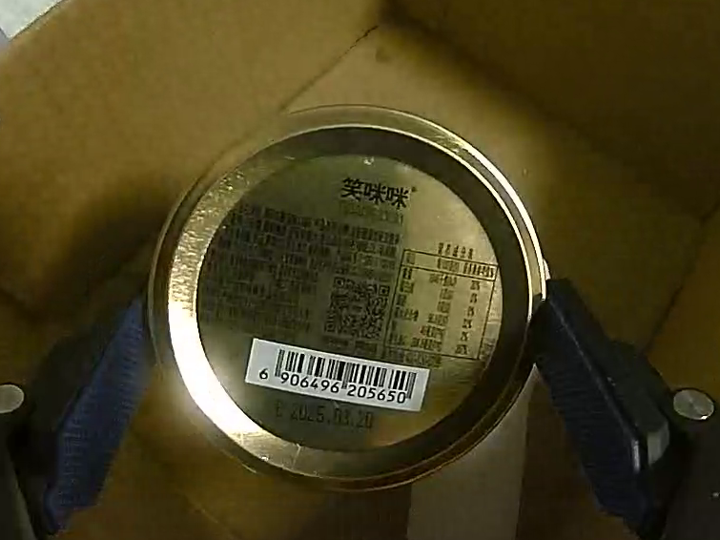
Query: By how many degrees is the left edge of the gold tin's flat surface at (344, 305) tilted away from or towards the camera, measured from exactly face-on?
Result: towards the camera by 2 degrees
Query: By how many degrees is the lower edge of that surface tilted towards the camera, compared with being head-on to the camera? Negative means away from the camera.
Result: -5
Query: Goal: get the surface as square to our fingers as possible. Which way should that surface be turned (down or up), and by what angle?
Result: turn it down by 27 degrees
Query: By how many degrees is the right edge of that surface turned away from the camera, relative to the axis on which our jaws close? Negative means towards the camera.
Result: 2
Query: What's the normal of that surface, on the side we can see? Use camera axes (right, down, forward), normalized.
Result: (0.06, 0.03, -1.00)
